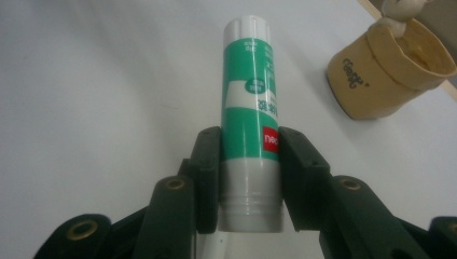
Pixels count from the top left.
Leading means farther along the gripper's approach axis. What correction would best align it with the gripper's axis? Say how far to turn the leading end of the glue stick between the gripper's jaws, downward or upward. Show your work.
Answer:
Ends: upper x=245, y=15; lower x=252, y=231
Axis, lower to upper (right, down, forward): (0.00, -0.93, 0.38)
Fingers: (-0.01, -0.29, 0.96)
Result: Turn it down by 51 deg
